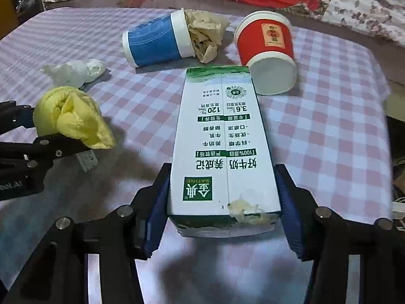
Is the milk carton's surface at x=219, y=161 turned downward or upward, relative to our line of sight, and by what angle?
33° up
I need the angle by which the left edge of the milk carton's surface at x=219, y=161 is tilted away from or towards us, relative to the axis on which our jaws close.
1° away
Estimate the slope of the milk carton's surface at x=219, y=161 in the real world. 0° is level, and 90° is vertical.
1°
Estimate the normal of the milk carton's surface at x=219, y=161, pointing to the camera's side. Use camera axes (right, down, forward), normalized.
x=-0.09, y=-0.58, z=-0.81
